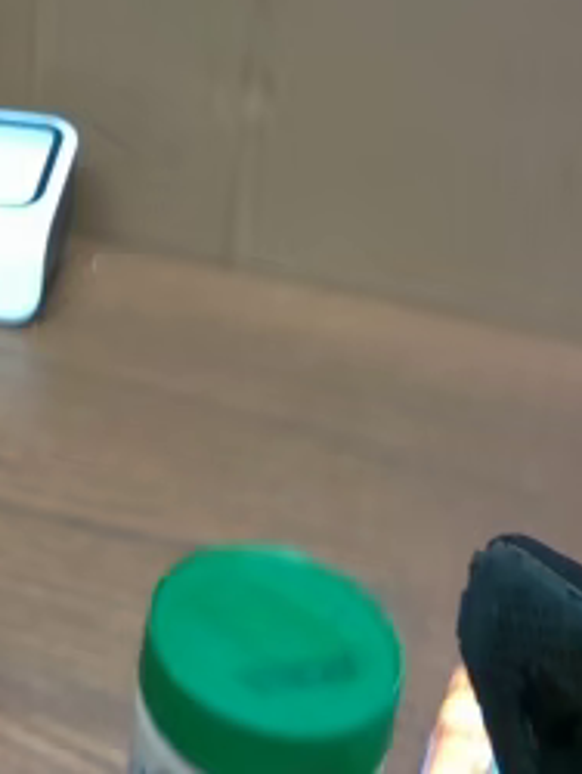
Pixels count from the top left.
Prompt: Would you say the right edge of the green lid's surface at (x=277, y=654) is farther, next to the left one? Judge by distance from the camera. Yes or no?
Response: Yes.

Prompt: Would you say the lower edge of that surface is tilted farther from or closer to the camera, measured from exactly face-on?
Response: Closer to the camera.

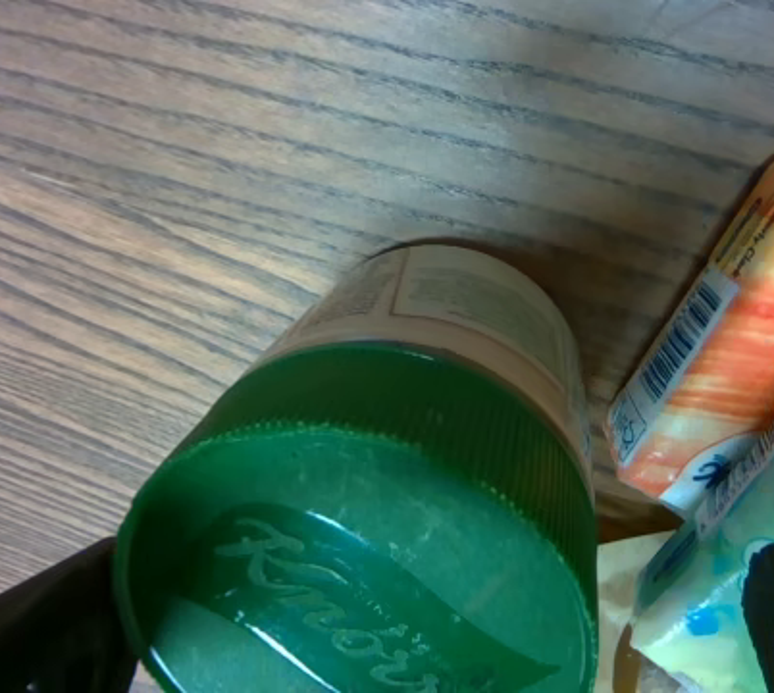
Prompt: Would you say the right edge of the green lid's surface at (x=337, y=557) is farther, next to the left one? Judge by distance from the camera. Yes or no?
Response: No.

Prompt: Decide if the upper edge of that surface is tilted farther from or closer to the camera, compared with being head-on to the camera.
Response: Closer to the camera.

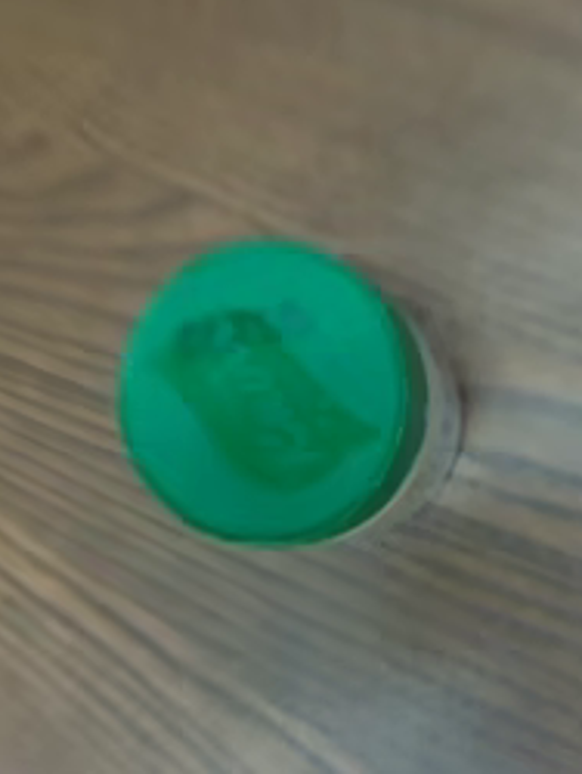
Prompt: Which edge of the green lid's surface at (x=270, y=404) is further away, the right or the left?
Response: The left edge.

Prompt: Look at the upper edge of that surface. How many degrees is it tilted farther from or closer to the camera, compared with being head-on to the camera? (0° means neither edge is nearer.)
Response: 4 degrees farther from the camera.

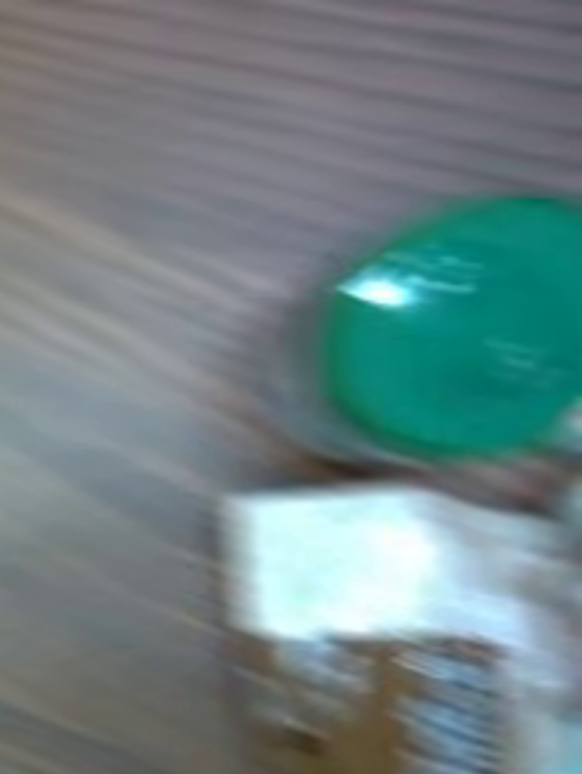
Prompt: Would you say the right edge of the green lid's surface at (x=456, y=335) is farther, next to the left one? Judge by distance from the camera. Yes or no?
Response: Yes.

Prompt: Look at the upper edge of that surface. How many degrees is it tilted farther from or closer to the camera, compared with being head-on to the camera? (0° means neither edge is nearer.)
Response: 0 degrees.

